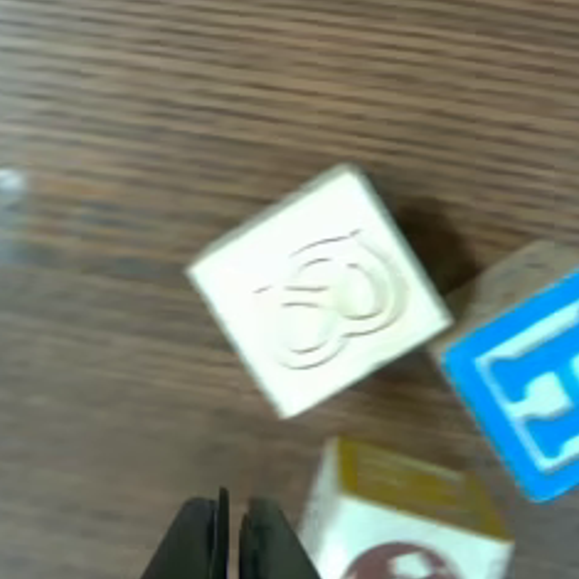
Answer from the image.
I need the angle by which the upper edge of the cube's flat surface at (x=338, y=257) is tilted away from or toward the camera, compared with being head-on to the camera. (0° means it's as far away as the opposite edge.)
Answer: 7° toward.
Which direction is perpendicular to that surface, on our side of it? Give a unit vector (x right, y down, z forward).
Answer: x=-0.02, y=0.17, z=-0.99
